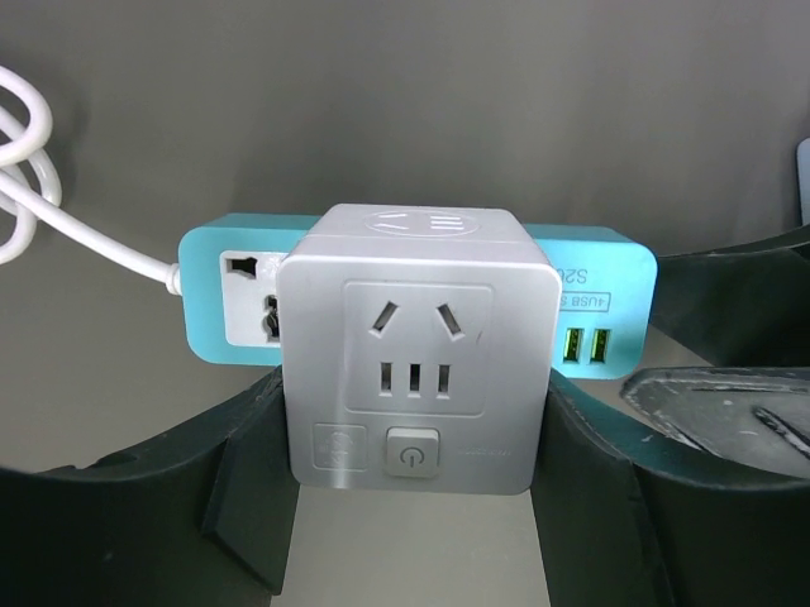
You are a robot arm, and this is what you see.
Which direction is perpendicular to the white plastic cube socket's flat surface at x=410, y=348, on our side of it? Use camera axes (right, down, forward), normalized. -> x=-0.01, y=0.29, z=-0.96
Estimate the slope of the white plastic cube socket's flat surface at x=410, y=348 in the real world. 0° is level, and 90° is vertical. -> 14°
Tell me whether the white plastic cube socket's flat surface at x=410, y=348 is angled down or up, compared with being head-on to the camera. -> Down
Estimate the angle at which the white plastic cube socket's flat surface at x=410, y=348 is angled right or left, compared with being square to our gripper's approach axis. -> Right by 1°
